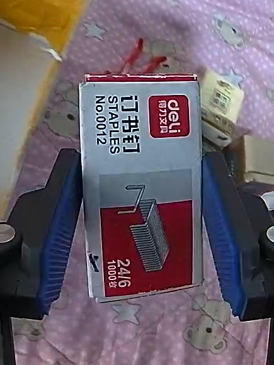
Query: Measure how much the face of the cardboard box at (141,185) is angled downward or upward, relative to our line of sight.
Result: Down by 8°.
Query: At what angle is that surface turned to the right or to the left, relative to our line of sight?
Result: Right by 14°.
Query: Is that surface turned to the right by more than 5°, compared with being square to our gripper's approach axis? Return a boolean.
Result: True
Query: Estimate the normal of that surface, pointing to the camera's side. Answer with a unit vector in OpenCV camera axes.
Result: (0.23, 0.13, -0.96)
